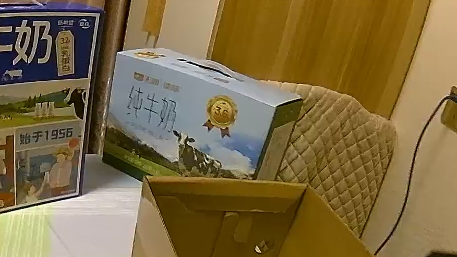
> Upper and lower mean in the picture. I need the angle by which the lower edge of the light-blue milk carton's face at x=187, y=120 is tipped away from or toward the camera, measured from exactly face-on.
Away by 10 degrees.
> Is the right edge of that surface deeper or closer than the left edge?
Closer.
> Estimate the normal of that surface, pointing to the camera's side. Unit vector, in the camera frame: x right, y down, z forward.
[-0.44, 0.16, -0.88]
